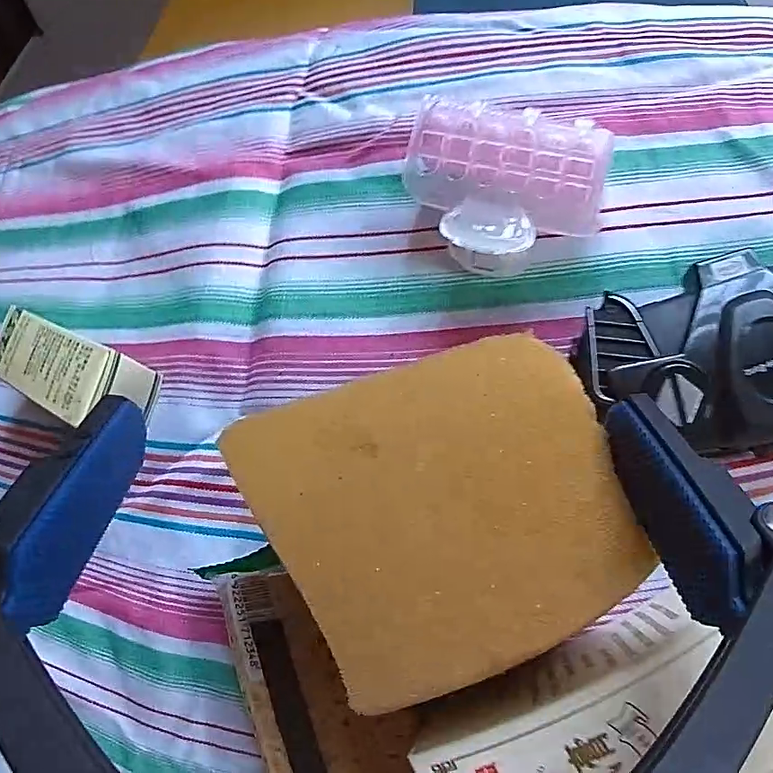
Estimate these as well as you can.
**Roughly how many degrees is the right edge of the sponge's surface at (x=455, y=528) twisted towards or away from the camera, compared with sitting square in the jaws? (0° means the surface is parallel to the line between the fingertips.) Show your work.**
Normal (right, down, forward): (-0.06, -0.42, -0.90)
Line between the fingertips: (1.00, 0.00, 0.03)
Result: 5° towards

